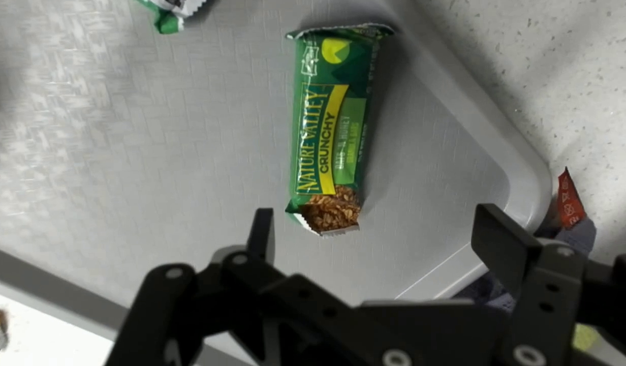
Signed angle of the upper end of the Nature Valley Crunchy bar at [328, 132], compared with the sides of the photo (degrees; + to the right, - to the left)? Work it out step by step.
Ends: upper [335, 21]; lower [322, 235]
Result: 4

